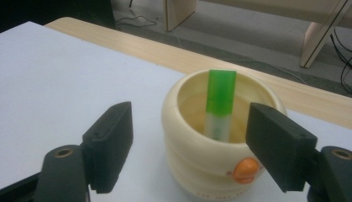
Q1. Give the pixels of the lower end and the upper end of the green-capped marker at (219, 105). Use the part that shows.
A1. (215, 140) and (223, 69)

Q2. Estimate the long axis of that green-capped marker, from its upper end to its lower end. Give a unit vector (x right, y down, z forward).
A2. [-0.05, 0.97, 0.22]

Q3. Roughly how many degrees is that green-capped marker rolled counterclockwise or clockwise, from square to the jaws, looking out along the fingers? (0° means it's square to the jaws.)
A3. 3° clockwise

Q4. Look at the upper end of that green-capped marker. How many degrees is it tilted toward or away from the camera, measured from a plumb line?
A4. 36° away

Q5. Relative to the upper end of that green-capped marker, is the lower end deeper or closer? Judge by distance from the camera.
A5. deeper

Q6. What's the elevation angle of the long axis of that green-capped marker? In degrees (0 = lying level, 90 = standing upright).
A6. 53°

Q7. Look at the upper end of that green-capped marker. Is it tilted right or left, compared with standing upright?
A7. left

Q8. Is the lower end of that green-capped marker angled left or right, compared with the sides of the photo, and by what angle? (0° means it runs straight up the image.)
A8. 6° left

